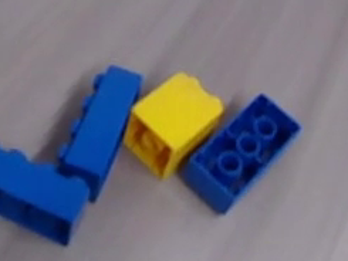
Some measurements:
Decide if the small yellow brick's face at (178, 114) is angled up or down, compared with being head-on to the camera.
up
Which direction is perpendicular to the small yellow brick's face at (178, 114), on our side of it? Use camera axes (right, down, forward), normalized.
(0.22, -0.51, -0.83)
